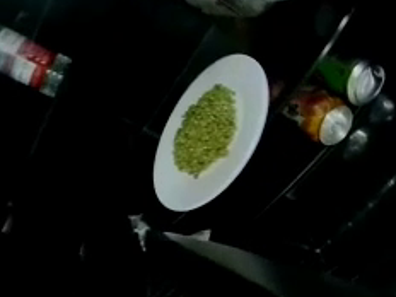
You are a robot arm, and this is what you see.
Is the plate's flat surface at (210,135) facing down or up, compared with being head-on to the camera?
Up

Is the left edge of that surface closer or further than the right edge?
Further

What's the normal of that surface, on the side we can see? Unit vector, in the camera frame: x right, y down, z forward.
x=-0.74, y=-0.38, z=-0.55

